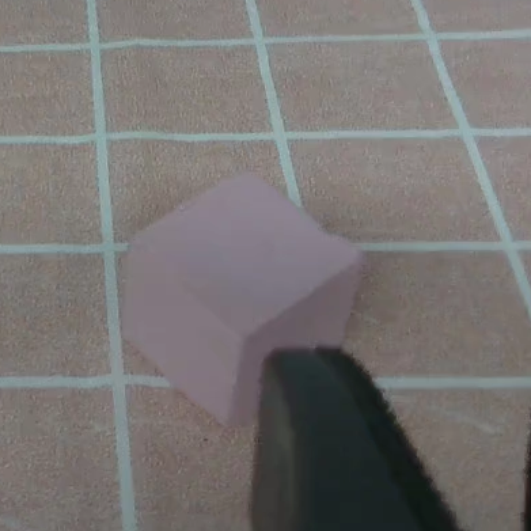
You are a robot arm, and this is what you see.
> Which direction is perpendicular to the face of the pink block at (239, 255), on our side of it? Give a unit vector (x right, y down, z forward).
[0.14, -0.64, -0.76]
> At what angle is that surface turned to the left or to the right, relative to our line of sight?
9 degrees to the right
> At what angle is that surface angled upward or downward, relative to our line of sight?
41 degrees upward
